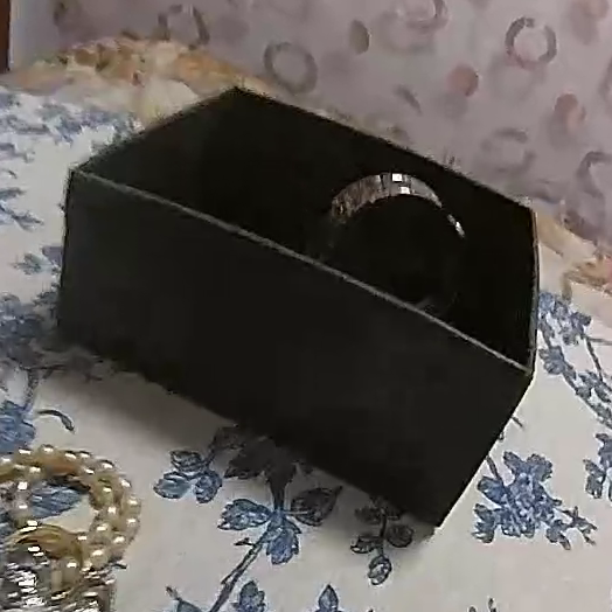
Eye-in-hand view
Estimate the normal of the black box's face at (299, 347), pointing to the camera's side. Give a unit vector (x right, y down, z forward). (-0.30, 0.44, -0.84)
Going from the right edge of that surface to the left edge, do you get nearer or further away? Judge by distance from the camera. further away
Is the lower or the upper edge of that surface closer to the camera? the upper edge
